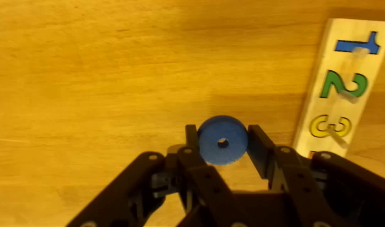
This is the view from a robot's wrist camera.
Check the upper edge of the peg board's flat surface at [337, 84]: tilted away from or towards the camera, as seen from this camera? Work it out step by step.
Normal (right, down, forward): x=-0.07, y=0.38, z=-0.92
Result: Towards.
